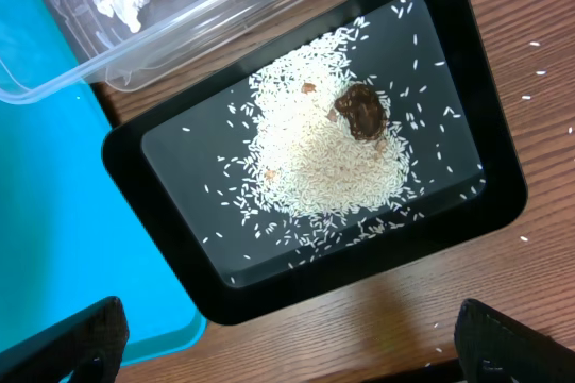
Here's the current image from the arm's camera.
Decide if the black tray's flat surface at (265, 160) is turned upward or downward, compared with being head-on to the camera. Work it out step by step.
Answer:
Normal (right, down, forward): (-0.09, 0.33, -0.94)
Result: downward
